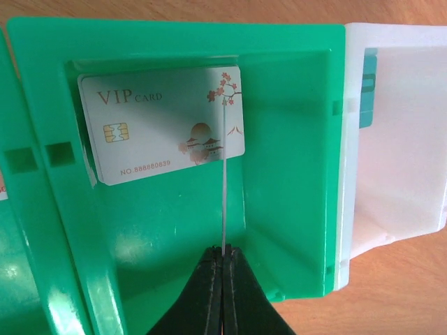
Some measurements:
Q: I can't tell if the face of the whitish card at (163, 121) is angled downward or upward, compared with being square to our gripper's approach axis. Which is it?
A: Upward
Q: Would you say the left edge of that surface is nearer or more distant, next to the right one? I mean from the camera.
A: Nearer
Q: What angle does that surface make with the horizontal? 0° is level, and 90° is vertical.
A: 1°
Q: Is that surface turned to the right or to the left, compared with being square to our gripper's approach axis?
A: To the right
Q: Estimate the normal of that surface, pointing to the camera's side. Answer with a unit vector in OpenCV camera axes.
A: x=0.48, y=0.25, z=-0.84
